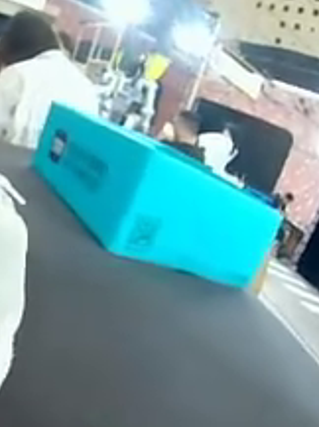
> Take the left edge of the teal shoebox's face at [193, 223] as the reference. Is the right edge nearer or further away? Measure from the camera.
further away
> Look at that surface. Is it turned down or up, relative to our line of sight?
down
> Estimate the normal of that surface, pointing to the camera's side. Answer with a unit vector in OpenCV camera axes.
(0.51, 0.42, -0.75)
